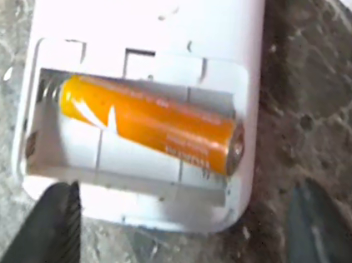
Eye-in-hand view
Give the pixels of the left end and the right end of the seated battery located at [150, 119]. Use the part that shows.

[62, 86] and [241, 153]

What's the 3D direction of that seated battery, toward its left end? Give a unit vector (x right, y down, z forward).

x=-0.92, y=-0.30, z=0.26

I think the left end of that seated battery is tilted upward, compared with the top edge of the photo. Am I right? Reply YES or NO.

YES

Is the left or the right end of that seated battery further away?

Left

